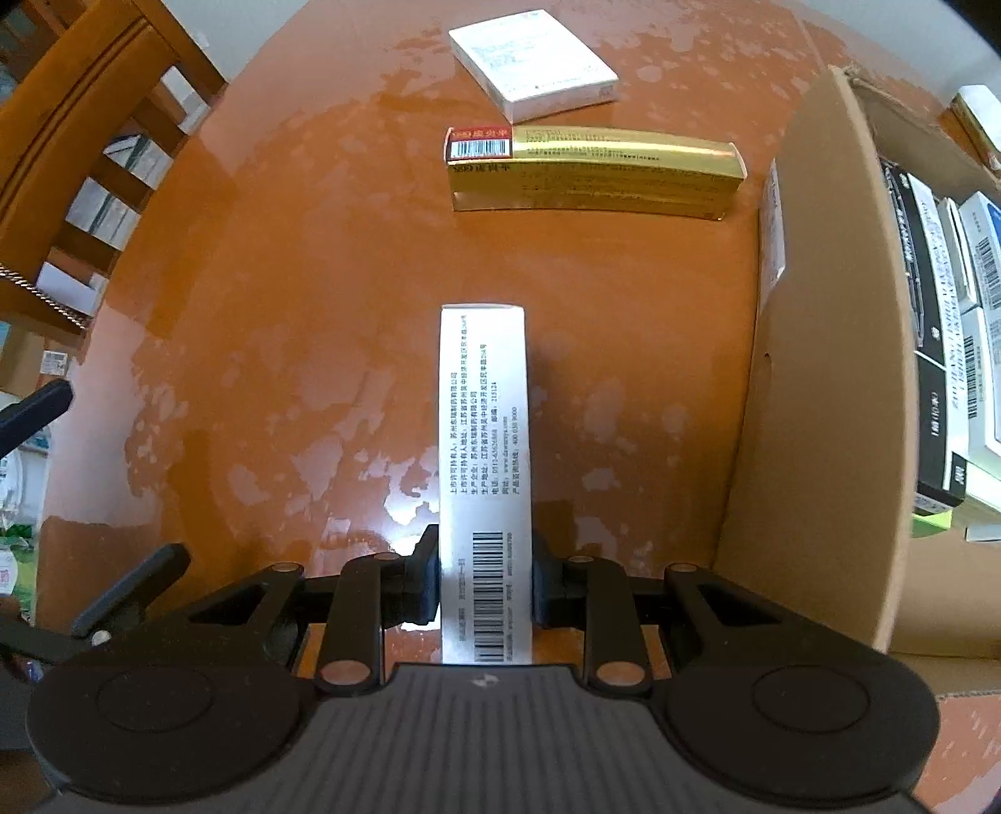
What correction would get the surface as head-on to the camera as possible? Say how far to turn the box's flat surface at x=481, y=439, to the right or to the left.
turn it 2 deg to the right
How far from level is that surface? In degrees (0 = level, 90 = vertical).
3 deg
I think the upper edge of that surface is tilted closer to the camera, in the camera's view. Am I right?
no
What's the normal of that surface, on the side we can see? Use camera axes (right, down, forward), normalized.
[0.00, -0.24, -0.97]
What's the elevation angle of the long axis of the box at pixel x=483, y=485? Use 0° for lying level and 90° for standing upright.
1 deg
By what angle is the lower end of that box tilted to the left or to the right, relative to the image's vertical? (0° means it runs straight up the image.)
0 deg
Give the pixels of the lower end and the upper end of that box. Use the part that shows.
x=484, y=664 and x=482, y=304
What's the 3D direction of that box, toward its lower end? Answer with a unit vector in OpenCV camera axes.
[0.01, 0.97, -0.22]
